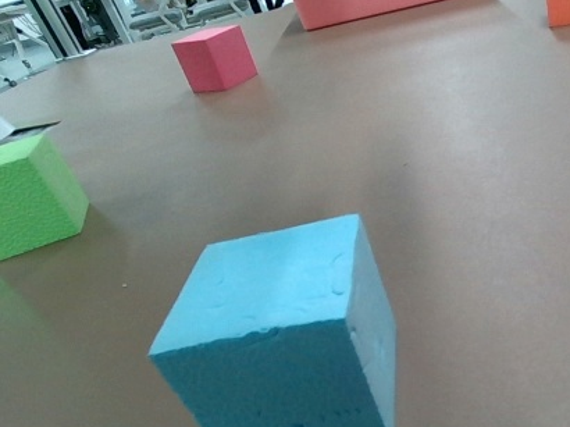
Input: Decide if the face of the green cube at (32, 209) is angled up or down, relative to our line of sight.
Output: Down
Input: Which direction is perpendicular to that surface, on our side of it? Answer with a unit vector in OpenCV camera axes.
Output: x=0.19, y=0.38, z=-0.91
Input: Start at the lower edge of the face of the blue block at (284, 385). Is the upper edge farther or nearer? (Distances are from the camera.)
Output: Nearer
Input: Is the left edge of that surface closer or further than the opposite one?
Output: Further
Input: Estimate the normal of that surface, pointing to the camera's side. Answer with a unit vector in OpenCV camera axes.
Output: x=-0.20, y=0.49, z=-0.85
